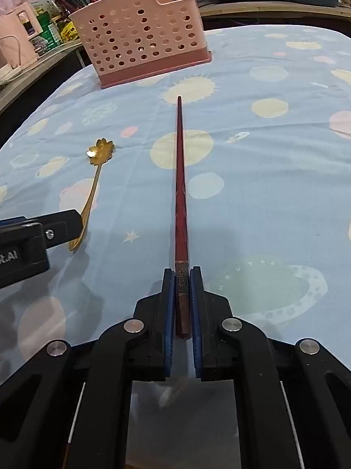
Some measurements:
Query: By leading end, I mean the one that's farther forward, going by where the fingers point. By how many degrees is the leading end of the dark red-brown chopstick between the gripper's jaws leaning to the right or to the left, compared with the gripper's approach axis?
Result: 1 degree left
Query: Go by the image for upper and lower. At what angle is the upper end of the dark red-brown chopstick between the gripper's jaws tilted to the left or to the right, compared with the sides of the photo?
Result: 1 degree left
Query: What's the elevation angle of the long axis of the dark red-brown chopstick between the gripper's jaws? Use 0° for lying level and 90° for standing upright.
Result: 3 degrees
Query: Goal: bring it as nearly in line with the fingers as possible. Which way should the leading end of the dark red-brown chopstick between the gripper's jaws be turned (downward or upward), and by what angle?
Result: Turn it 35 degrees down
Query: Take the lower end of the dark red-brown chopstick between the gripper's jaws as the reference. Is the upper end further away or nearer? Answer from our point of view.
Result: Further away
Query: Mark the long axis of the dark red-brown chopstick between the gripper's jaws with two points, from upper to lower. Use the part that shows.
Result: [179, 96] and [182, 338]
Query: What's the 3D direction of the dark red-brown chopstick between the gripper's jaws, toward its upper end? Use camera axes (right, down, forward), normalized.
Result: [0.00, -0.81, 0.59]
